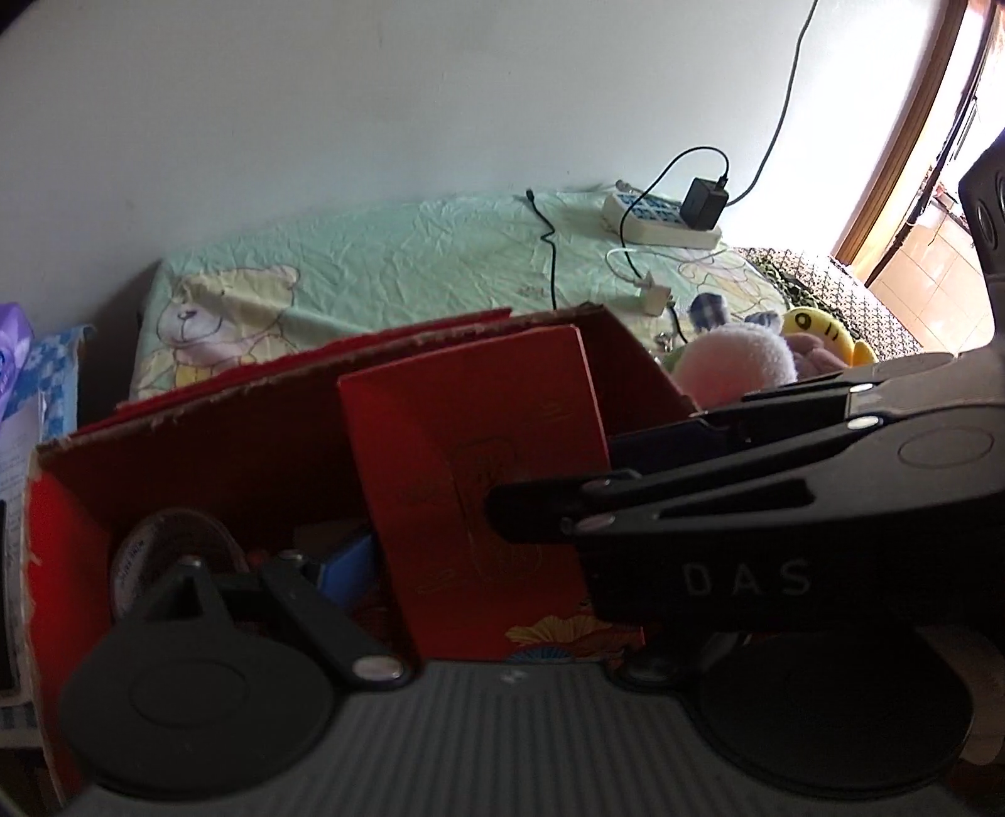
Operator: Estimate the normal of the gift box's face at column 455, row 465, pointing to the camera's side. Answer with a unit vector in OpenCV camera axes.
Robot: [0.13, -0.02, -0.99]
